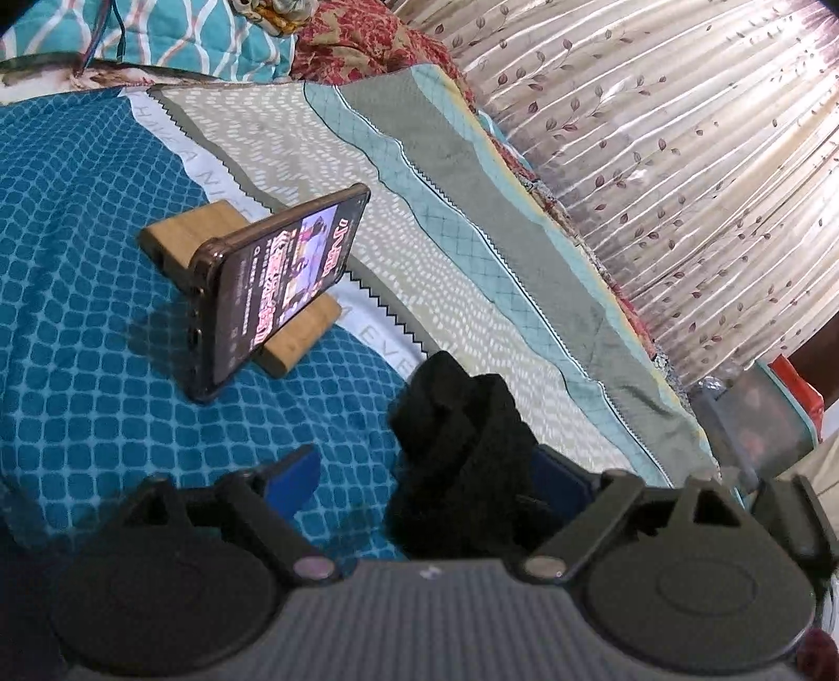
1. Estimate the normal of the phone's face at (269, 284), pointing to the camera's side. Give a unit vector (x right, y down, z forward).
(0.91, 0.42, -0.02)
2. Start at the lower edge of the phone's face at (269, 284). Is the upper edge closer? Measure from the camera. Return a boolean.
True
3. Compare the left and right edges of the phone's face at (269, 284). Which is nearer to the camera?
Left
